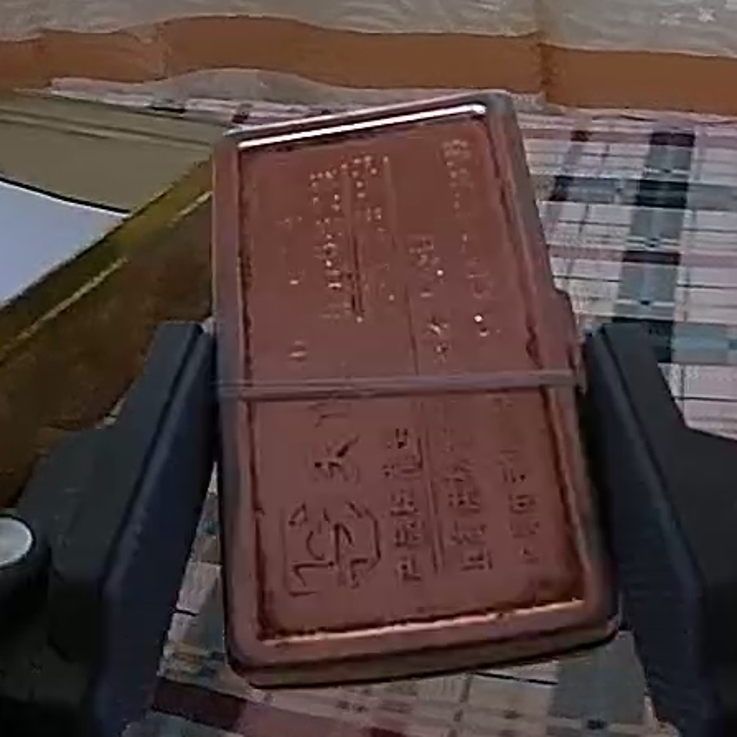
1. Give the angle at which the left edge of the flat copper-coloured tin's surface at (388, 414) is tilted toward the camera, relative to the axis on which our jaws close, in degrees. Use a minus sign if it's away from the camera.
-7
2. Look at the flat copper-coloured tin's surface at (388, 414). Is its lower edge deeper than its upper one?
No
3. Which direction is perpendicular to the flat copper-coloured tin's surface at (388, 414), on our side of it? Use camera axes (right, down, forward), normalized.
x=-0.14, y=-0.44, z=-0.89
